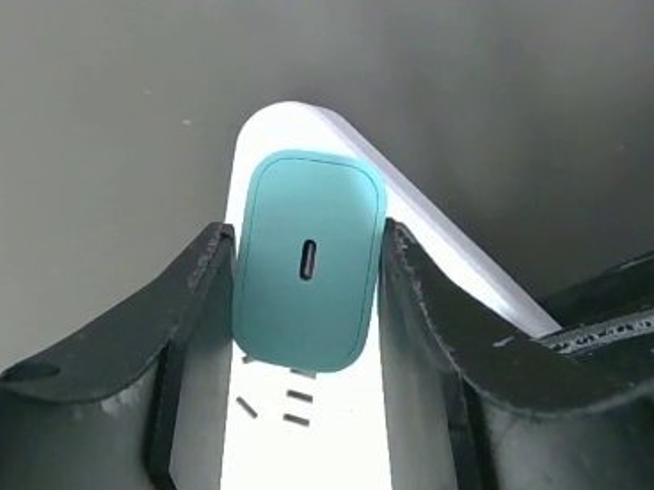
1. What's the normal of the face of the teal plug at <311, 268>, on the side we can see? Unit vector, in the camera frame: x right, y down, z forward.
[-0.02, 0.12, -0.99]
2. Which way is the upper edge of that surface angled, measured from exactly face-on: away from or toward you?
Toward
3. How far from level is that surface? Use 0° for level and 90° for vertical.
4°
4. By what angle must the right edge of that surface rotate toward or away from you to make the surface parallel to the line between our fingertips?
Turn it away from me by 2°
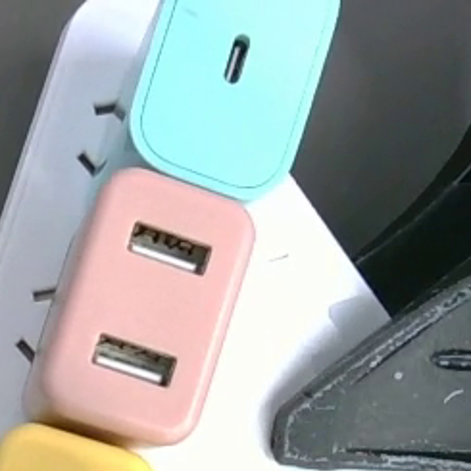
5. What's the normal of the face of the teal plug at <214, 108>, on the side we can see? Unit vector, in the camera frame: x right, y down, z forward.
[0.29, -0.37, -0.88]
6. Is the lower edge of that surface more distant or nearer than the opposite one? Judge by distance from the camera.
Nearer
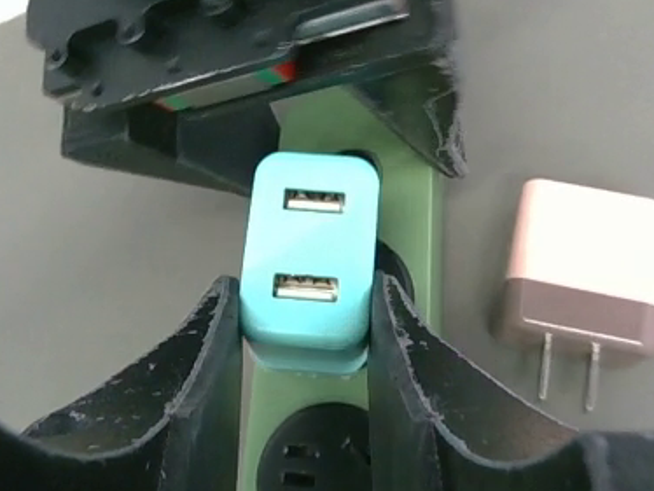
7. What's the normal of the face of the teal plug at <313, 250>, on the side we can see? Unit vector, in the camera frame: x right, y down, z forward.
[0.06, -0.27, -0.96]
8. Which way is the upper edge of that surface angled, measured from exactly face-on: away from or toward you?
Away
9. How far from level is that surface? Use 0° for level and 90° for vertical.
9°
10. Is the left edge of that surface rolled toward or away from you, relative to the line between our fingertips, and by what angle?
Toward by 2°
